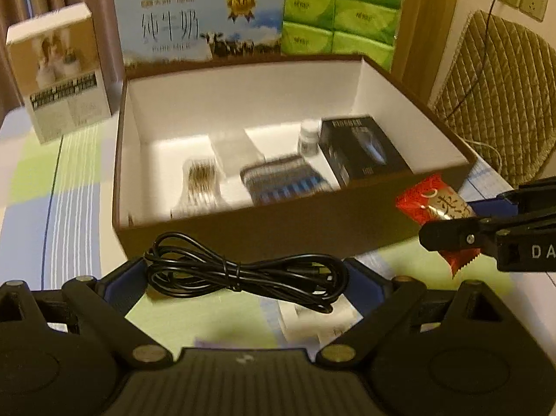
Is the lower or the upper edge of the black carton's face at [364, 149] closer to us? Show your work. Normal (right, down, forward): (0.09, -0.64, -0.77)
Result: the lower edge
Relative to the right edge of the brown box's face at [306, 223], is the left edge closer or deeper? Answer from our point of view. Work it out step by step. Normal (right, down, forward): (0.31, 0.75, -0.59)
Result: closer
